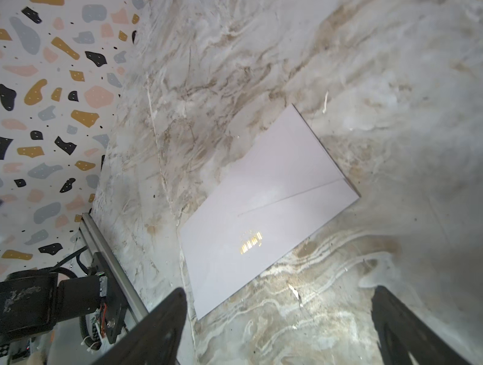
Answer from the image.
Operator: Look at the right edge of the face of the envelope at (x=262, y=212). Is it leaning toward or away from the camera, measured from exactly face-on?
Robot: Toward
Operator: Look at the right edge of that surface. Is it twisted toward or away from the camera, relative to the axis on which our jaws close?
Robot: Toward
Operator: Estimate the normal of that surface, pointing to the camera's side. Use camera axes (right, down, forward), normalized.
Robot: (-0.71, -0.16, -0.68)
